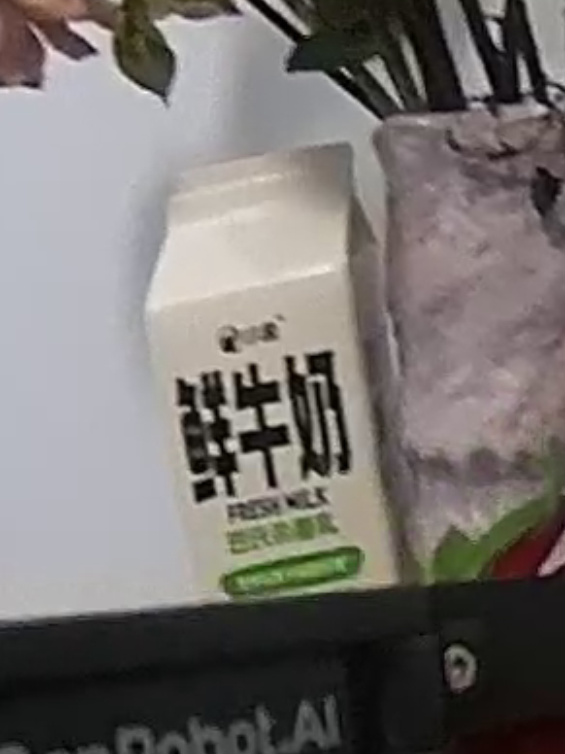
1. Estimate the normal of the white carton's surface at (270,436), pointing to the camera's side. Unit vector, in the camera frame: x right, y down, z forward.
(-0.22, 0.14, -0.96)
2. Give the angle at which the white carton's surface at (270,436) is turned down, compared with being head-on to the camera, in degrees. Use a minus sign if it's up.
11
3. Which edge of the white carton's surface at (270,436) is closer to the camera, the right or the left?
Right.
